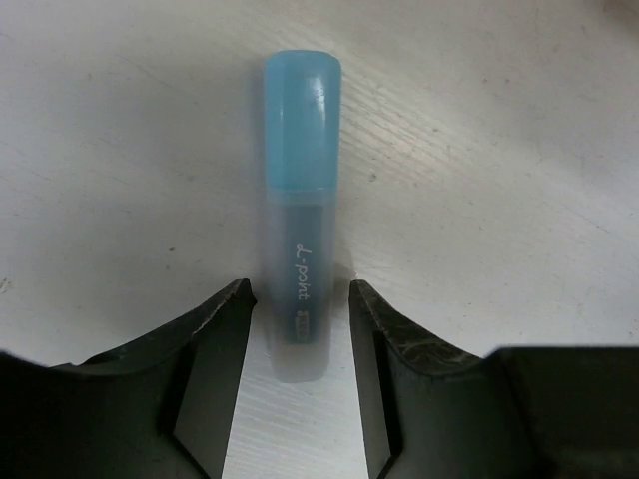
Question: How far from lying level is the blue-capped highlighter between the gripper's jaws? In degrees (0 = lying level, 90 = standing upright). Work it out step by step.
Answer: Ends: upper x=304, y=51; lower x=300, y=381
Axis, lower to upper (right, down, forward): [0.03, -0.93, -0.37]
Up: [0.14, 0.31, -0.94]
Result: 4 degrees.

